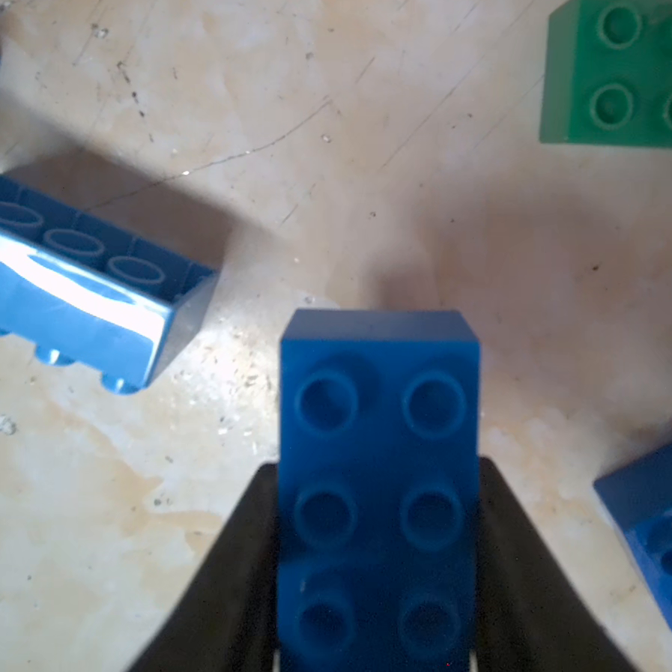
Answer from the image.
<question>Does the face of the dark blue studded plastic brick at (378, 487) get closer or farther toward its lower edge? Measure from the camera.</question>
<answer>Farther.</answer>
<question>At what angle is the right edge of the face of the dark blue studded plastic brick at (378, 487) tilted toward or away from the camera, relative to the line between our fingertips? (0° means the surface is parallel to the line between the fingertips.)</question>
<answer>Away from the camera by 1°.</answer>
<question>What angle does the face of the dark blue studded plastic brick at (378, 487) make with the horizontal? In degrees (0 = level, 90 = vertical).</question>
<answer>6°.</answer>
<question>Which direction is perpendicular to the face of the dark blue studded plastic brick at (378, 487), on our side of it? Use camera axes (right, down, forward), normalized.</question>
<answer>[-0.05, 0.22, -0.97]</answer>
